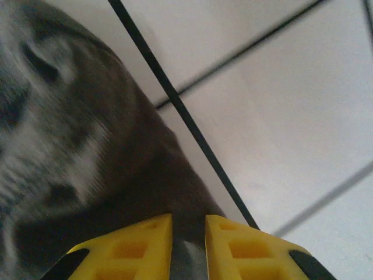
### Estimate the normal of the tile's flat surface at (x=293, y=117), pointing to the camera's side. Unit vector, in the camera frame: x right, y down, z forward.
x=0.23, y=0.26, z=-0.94

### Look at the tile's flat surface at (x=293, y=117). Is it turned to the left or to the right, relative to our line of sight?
Right.

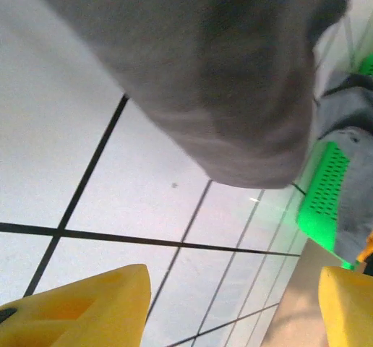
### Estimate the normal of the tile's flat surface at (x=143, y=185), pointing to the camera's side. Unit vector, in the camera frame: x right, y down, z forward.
x=0.70, y=0.33, z=-0.63

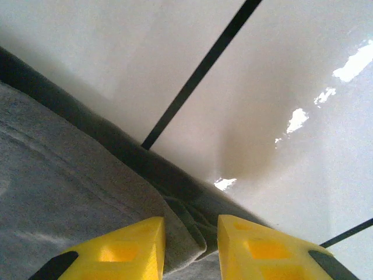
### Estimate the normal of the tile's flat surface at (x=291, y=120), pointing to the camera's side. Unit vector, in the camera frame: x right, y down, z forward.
x=-0.16, y=0.50, z=-0.85

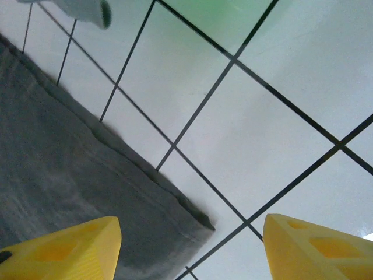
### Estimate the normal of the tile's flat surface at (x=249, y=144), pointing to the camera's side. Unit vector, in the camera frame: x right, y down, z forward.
x=-0.53, y=0.18, z=-0.83

